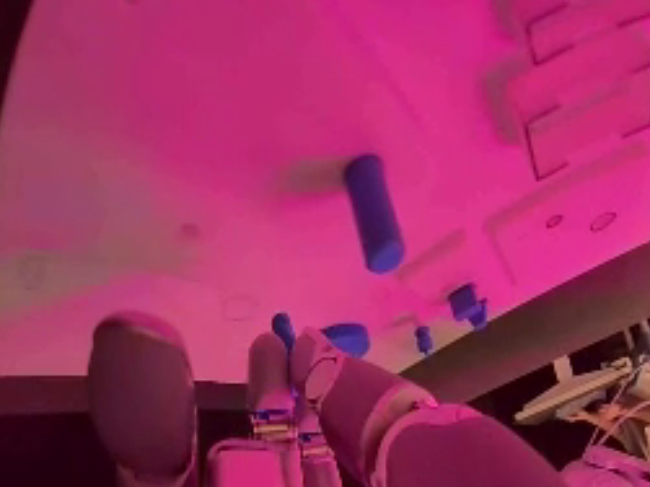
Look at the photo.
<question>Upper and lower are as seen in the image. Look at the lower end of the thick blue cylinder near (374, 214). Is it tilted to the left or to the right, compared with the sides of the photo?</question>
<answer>To the right</answer>
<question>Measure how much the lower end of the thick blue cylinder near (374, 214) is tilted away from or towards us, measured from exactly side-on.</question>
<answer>39° towards us</answer>
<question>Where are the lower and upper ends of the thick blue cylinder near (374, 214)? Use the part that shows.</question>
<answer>(390, 271) and (357, 157)</answer>
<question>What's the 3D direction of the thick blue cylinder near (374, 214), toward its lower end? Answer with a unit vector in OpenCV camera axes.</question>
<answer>x=0.21, y=0.77, z=-0.60</answer>
